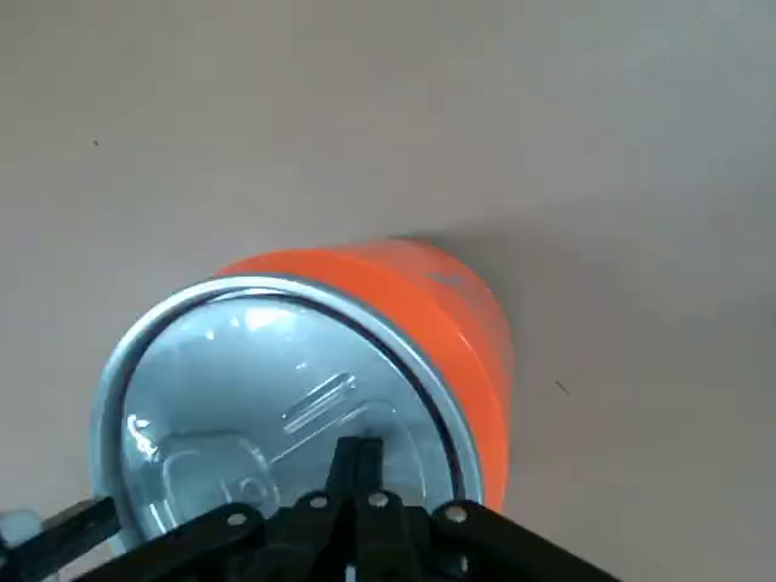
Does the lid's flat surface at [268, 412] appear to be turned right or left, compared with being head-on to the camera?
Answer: left
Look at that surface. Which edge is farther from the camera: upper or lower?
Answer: the lower edge
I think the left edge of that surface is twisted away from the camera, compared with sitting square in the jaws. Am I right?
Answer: yes
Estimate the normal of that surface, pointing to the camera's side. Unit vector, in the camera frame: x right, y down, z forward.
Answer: x=-0.22, y=0.08, z=-0.97
